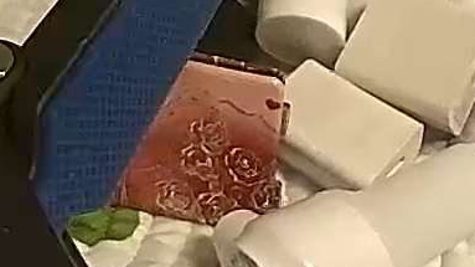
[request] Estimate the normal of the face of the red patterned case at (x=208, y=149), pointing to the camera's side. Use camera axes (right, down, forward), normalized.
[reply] x=-0.12, y=0.52, z=-0.85
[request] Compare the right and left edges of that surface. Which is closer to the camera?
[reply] The right edge.
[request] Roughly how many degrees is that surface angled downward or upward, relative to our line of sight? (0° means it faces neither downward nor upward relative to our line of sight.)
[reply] 33 deg downward.
